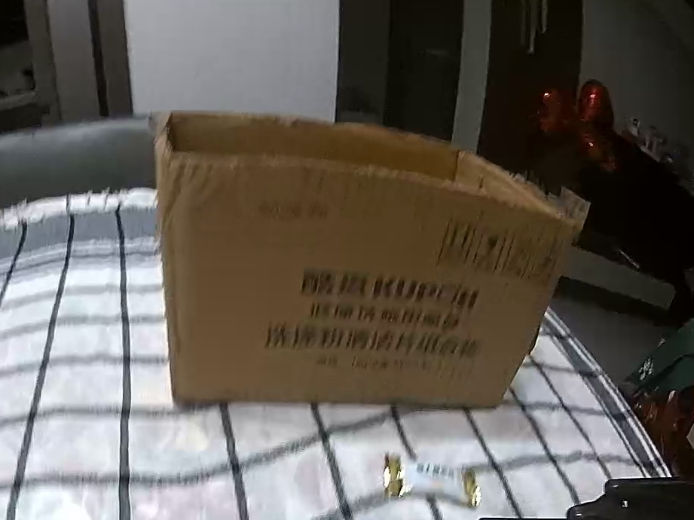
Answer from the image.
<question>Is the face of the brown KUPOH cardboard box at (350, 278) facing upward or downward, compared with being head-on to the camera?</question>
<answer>downward</answer>
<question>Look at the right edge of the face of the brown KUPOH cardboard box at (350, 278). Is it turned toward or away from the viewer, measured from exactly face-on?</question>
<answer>away from the viewer</answer>
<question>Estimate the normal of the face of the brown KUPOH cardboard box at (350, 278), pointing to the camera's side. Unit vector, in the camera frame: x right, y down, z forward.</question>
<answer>x=0.26, y=0.46, z=-0.85</answer>
